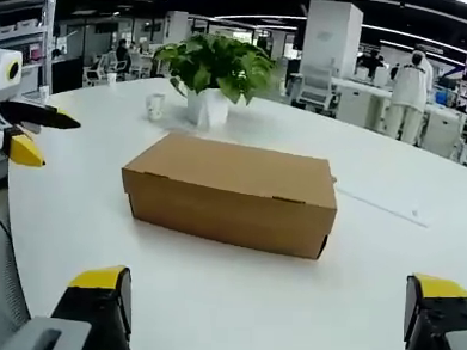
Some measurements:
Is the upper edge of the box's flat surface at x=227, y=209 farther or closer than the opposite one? closer
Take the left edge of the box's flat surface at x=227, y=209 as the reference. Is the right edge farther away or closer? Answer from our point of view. closer
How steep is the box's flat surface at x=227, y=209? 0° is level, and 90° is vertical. 89 degrees
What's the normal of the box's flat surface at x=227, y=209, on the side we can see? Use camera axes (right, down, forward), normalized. x=-0.26, y=0.46, z=-0.85
